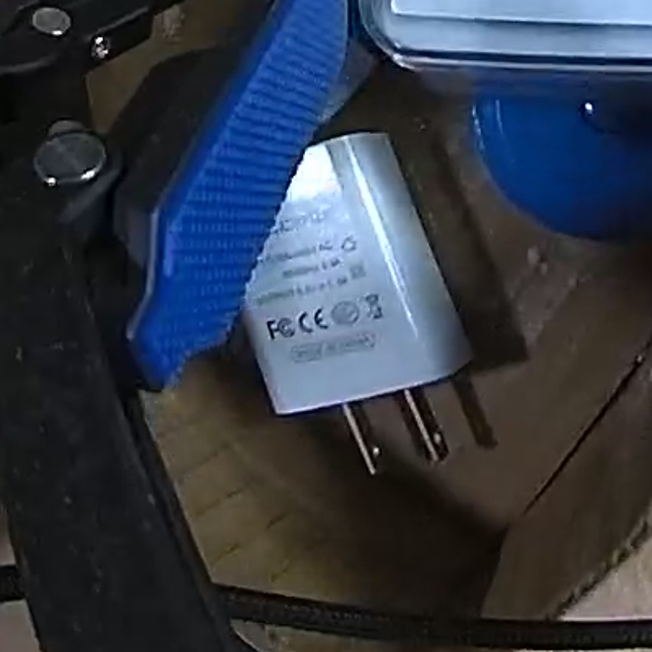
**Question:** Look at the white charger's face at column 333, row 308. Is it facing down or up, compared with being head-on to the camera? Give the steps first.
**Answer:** Normal (right, down, forward): (-0.39, 0.16, -0.91)
Result: Down.

